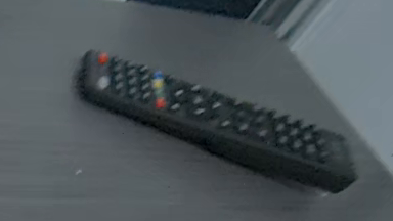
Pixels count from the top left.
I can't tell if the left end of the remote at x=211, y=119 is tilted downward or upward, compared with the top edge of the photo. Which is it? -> up
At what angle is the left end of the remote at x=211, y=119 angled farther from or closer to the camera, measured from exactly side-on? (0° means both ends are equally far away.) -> 21 degrees closer
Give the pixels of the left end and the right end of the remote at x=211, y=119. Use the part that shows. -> x=79, y=68 and x=357, y=177
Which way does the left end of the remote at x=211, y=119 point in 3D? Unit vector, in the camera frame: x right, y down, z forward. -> x=-0.84, y=-0.42, z=-0.33
